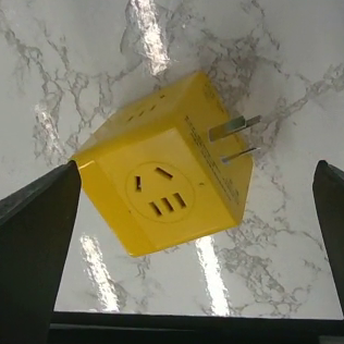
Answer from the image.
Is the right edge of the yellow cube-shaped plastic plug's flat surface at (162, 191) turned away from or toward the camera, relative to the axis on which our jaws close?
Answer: toward
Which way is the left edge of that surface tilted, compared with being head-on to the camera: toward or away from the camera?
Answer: away
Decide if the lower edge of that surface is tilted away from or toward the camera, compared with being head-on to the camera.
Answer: away
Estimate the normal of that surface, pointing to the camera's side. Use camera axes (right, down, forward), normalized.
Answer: [-0.26, 0.52, -0.82]
